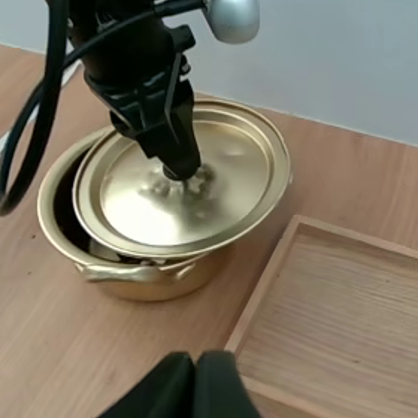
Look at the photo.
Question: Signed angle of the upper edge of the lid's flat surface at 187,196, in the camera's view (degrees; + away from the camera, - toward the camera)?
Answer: 43

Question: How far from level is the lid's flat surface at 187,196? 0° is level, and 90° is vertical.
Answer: 2 degrees

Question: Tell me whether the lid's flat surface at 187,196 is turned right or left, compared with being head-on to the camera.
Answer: Left

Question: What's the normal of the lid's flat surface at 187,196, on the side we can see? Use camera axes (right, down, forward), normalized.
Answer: [-0.11, -0.67, -0.74]

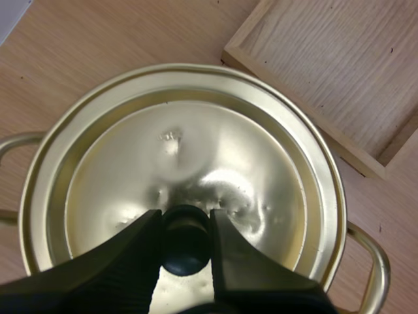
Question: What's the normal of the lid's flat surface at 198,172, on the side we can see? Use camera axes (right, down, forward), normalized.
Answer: [0.03, 0.07, -1.00]

